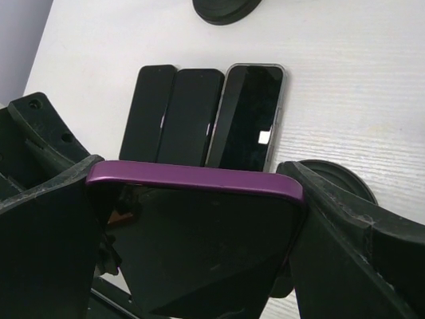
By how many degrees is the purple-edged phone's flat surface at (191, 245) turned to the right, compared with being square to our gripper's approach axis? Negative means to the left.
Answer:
-5
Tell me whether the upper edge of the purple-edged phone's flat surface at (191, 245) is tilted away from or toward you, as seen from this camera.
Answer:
Toward me
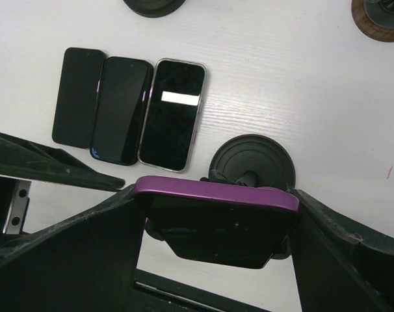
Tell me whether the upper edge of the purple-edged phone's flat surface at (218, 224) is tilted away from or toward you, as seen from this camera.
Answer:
Toward me
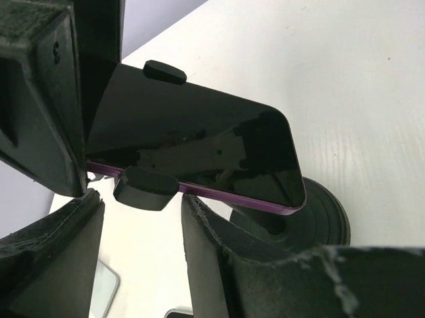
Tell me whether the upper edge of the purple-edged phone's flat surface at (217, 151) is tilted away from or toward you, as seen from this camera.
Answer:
Away from me
